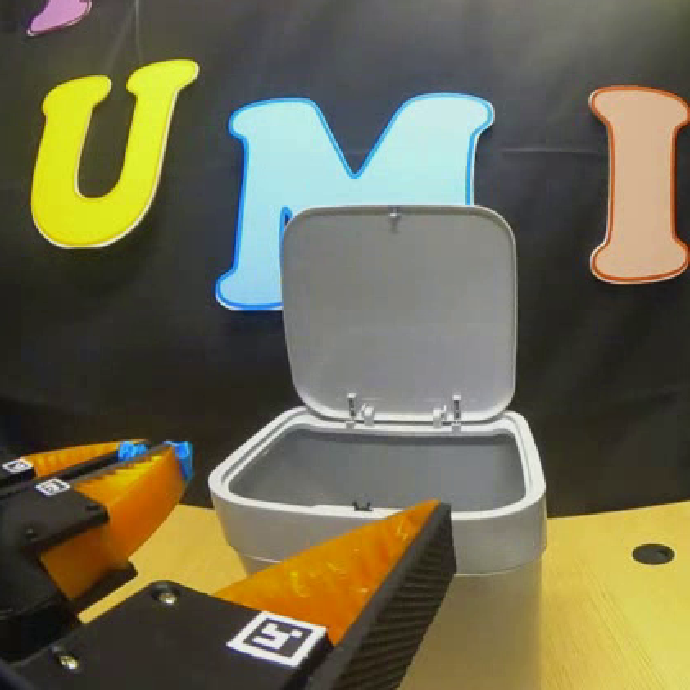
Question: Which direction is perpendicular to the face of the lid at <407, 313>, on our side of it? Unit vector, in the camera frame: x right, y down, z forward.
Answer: [-0.23, 0.33, -0.92]

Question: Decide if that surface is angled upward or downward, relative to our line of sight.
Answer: Downward

